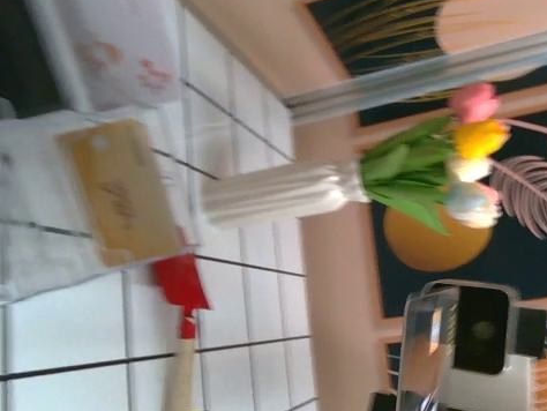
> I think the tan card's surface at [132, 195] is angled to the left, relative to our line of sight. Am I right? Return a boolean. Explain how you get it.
Normal (right, down, forward): x=-0.10, y=0.09, z=-0.99
Result: True
